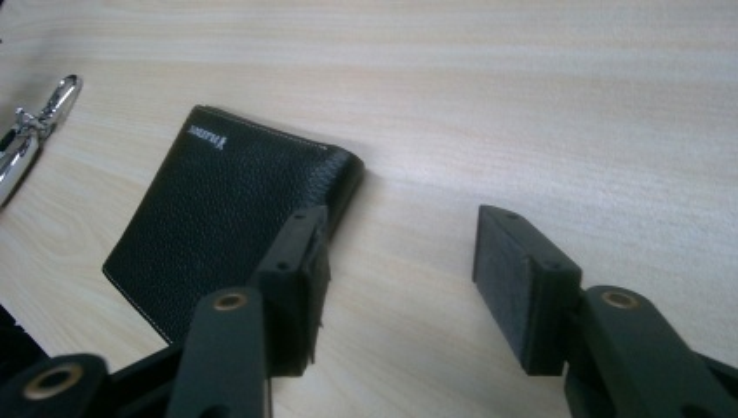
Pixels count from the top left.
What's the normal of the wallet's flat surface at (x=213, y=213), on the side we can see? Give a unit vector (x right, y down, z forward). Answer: [-0.46, -0.26, -0.85]
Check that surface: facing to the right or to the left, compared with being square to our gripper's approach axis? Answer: Left
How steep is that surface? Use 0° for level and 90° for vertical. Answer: 1°
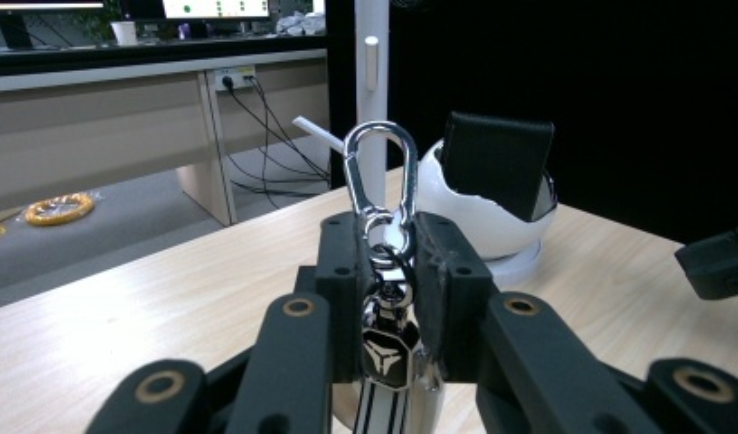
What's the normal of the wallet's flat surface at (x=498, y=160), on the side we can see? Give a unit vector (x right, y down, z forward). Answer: [0.01, 0.31, -0.95]
